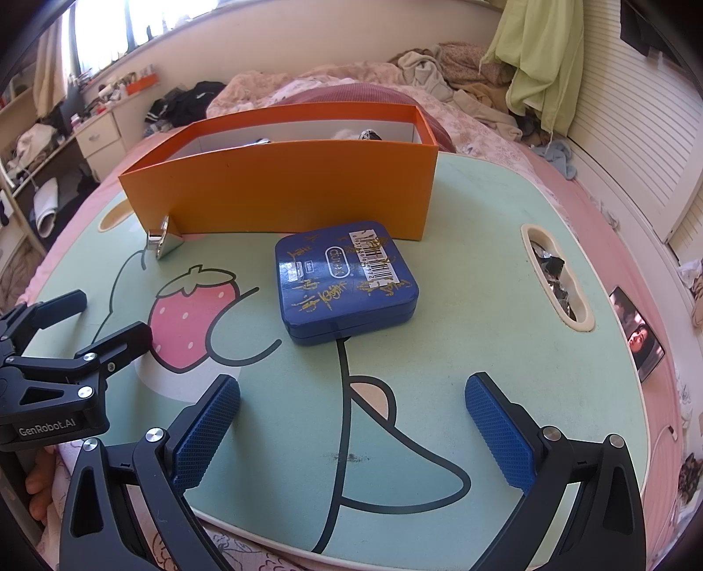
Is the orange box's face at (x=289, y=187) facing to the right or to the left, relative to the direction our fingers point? to the left
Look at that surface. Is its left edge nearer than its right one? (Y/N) N
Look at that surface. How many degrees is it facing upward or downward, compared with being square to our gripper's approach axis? 39° downward
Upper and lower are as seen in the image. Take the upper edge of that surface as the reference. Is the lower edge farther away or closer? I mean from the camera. farther away
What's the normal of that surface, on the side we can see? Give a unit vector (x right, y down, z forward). (-0.11, 0.77, -0.63)
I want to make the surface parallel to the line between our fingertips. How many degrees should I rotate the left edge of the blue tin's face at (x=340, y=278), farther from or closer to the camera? turn it 2° closer to the camera
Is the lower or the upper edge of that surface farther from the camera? the upper edge
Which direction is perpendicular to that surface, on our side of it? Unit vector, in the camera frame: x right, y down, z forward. (-0.02, -0.65, -0.76)
